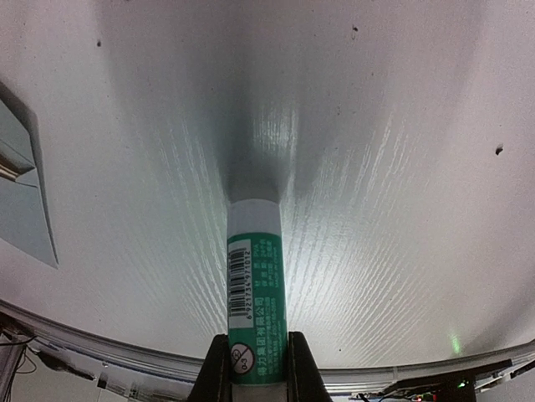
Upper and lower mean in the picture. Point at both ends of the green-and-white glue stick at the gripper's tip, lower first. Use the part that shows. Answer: (259, 385) and (253, 199)
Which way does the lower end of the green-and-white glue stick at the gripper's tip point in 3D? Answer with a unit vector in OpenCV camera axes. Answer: [0.04, 0.91, -0.41]
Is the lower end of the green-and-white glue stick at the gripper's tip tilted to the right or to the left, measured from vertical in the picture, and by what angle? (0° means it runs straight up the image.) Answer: Right by 2°.
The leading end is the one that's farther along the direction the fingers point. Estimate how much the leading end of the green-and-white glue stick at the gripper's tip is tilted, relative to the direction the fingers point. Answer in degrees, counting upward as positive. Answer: 39
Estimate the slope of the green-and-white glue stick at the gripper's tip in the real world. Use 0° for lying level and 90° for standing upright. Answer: 67°.
